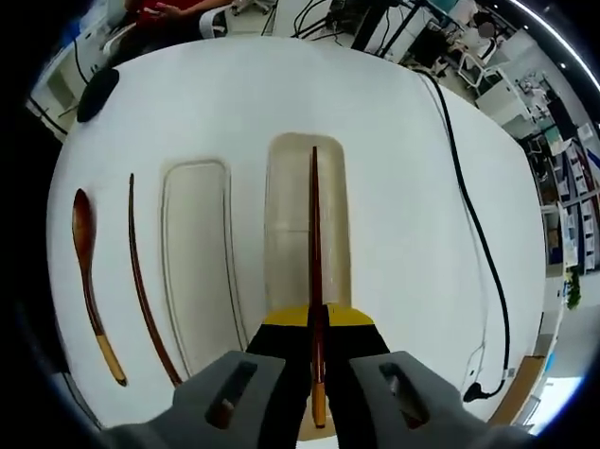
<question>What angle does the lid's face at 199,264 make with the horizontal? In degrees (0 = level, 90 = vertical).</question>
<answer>0 deg</answer>
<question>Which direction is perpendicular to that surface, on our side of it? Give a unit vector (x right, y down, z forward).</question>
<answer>(0.16, -0.18, -0.97)</answer>
